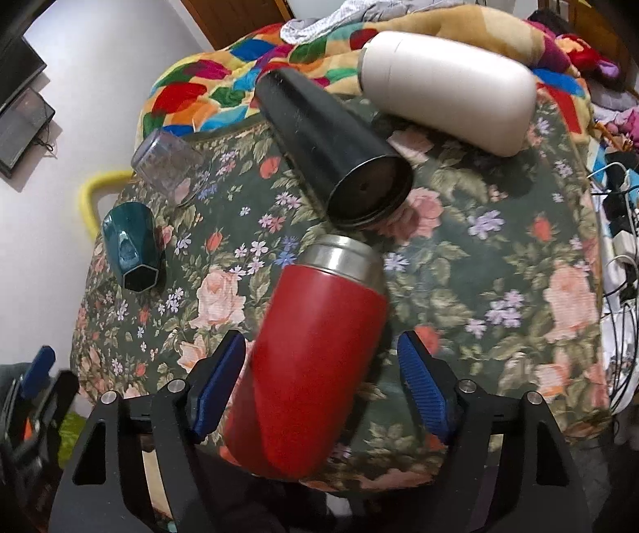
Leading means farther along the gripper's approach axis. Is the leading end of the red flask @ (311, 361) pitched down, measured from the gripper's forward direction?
No.
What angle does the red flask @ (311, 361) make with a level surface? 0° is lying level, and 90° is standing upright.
0 degrees.
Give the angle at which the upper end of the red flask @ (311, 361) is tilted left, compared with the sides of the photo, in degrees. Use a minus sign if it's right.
-21
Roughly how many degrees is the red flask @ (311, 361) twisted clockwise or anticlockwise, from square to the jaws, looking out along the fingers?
Clockwise by 22 degrees.
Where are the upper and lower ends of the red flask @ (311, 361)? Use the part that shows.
(354, 240) and (265, 477)
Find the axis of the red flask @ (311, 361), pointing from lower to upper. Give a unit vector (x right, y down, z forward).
x=0.34, y=-0.91, z=0.22
